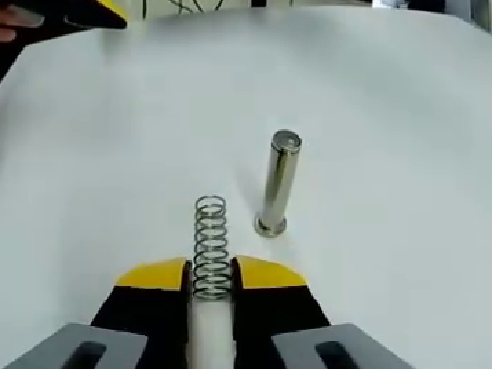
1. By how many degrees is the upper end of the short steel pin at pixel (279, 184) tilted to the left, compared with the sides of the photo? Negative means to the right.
-12
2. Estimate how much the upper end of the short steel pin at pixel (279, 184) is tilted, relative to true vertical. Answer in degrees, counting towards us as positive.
1
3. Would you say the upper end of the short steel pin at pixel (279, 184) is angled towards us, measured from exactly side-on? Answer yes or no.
Yes
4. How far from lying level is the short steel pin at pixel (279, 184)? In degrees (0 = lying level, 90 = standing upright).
89 deg
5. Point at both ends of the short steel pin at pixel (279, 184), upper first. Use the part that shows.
(289, 130) and (266, 237)
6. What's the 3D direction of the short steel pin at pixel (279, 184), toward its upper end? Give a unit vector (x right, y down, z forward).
x=0.06, y=-0.66, z=-0.75
